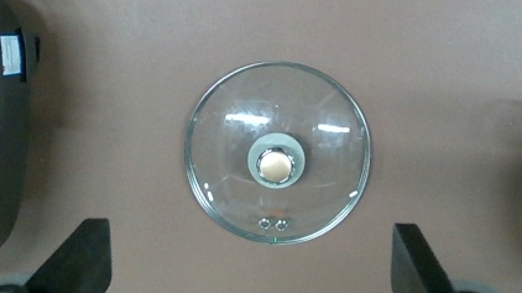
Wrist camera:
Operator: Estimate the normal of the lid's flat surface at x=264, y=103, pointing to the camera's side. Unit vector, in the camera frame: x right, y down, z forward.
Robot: (-0.07, 0.22, -0.97)
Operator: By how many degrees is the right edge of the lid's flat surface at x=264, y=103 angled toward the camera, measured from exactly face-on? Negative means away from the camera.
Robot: 3
